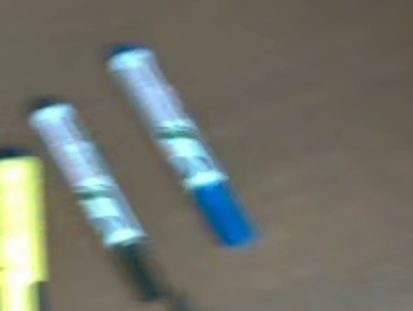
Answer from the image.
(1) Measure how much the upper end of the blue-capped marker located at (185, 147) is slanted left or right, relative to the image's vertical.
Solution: Left by 32 degrees
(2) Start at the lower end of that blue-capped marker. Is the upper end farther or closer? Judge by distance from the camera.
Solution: Farther
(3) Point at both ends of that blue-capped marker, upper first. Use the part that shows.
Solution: (121, 44) and (245, 245)
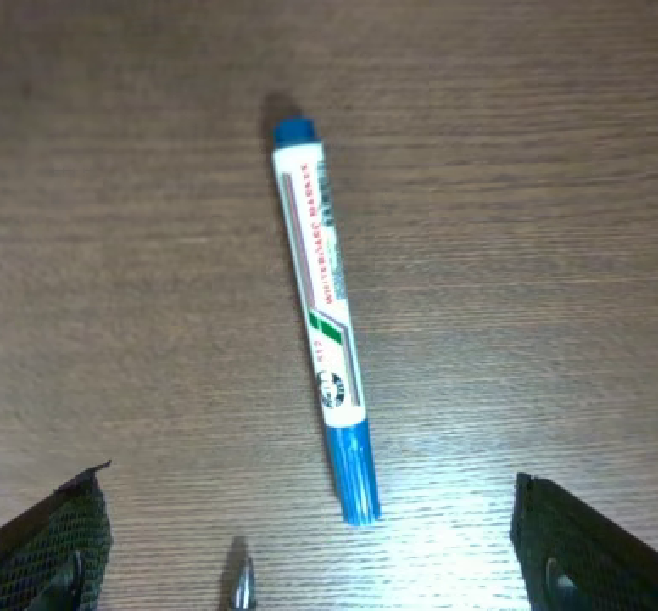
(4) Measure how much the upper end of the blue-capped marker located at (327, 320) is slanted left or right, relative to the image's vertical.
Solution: Left by 10 degrees
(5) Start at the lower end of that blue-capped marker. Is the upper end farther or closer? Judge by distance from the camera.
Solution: Closer
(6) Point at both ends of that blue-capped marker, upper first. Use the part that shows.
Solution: (292, 119) and (362, 525)
